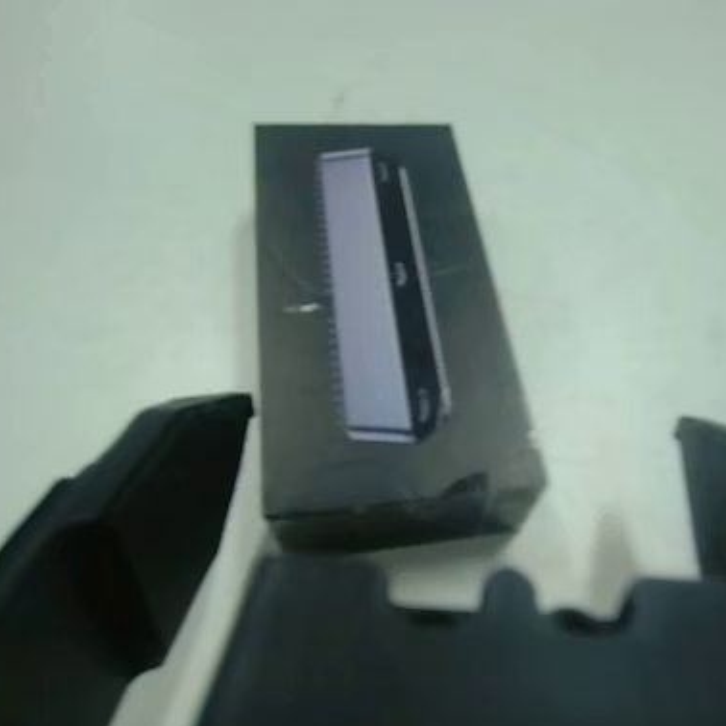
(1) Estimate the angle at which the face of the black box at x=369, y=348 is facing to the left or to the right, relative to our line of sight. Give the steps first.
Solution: Normal (right, down, forward): x=-0.06, y=-0.58, z=-0.81
Result: To the left by 3°
